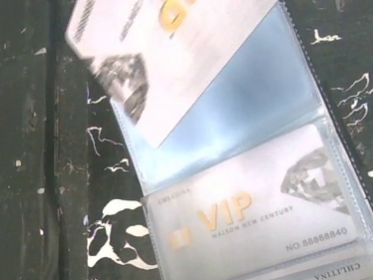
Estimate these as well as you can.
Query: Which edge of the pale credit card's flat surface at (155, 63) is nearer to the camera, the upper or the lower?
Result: Upper.
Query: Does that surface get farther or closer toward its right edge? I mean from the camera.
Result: Closer.
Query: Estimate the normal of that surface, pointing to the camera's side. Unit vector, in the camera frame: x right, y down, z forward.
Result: (-0.57, 0.37, -0.74)
